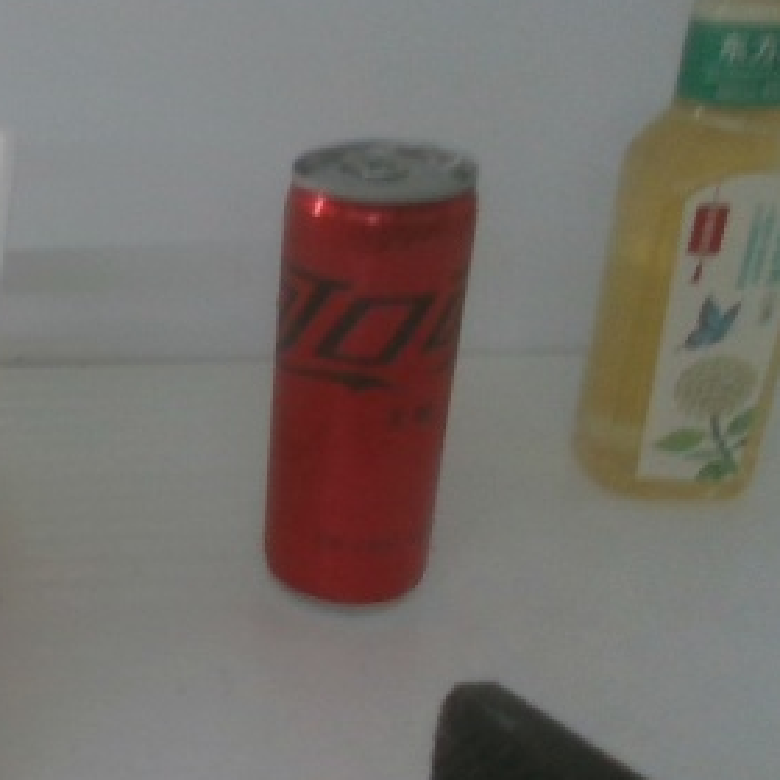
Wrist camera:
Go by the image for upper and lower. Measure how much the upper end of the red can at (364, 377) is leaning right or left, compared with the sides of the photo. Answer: 5° right
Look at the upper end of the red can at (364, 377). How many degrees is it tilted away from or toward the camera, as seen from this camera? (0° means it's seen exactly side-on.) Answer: 29° toward the camera
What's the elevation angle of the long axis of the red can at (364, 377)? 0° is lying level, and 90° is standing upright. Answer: 86°
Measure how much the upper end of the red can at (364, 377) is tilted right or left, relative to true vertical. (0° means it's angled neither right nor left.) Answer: 0°
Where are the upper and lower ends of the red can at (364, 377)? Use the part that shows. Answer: (387, 143) and (343, 603)
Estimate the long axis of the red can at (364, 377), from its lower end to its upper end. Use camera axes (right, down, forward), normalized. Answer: [0.08, -0.88, -0.47]
